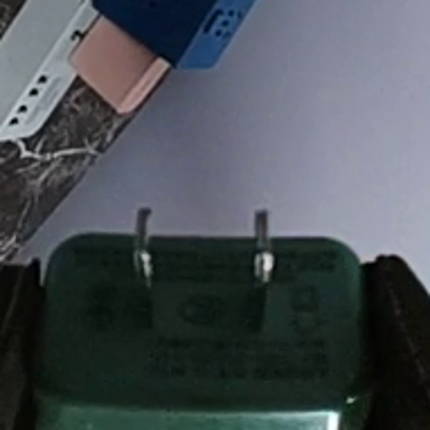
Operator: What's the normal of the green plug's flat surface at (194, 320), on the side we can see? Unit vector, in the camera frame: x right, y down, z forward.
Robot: (0.01, -0.42, -0.91)
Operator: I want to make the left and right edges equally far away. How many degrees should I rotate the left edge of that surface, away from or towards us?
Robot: 0°
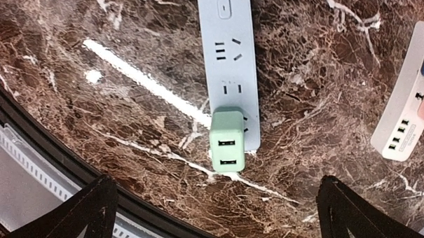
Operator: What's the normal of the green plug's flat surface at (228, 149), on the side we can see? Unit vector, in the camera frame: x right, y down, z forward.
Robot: (-0.10, 0.43, -0.90)
